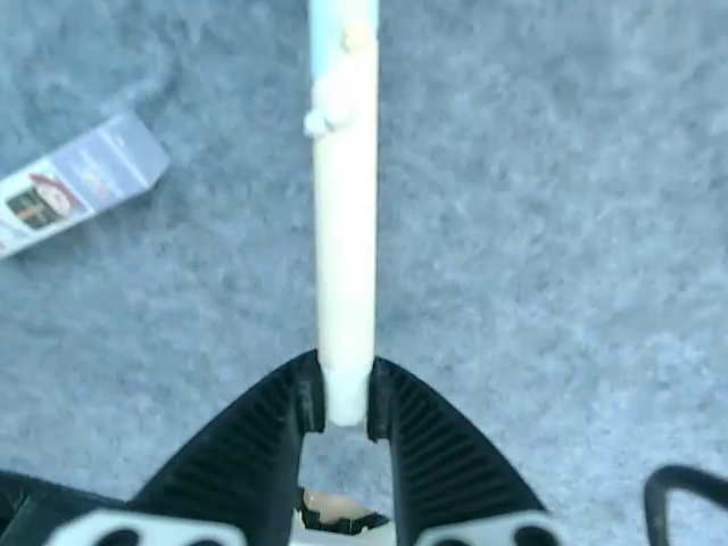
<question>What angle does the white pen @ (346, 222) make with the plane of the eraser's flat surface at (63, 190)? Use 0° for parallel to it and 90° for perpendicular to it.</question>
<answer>10 deg.</answer>
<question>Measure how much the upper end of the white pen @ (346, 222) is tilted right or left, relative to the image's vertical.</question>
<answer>Left by 1 deg.</answer>
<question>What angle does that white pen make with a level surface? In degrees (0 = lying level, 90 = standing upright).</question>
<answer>10 deg.</answer>
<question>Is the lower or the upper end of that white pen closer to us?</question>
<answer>Upper.</answer>
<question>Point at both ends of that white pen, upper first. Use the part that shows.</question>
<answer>(341, 0) and (350, 426)</answer>
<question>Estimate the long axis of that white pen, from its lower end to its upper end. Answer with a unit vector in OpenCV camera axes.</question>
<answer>x=0.00, y=-0.89, z=-0.45</answer>
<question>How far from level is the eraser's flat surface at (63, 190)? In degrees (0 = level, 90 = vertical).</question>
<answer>1 deg.</answer>
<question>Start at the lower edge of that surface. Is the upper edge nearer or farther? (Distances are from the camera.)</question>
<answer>Nearer.</answer>
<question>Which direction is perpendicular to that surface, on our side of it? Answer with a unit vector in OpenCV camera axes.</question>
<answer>x=-0.05, y=0.59, z=-0.80</answer>
